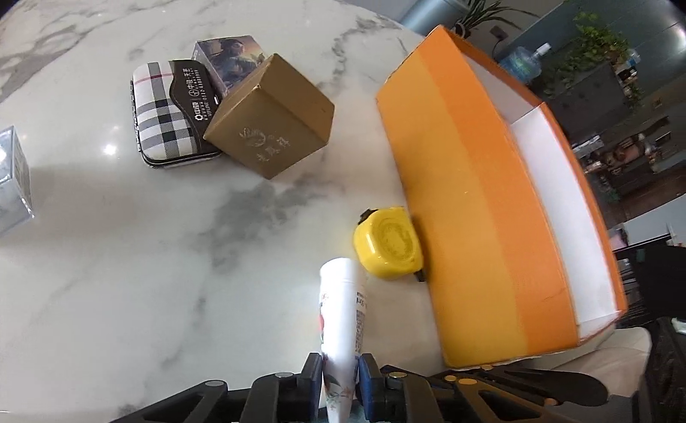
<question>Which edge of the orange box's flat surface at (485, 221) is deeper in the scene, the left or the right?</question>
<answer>left</answer>
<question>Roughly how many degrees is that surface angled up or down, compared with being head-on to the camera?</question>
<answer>8° up</answer>
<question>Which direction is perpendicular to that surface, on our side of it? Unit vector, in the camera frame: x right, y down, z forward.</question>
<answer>[-0.88, -0.09, -0.47]</answer>
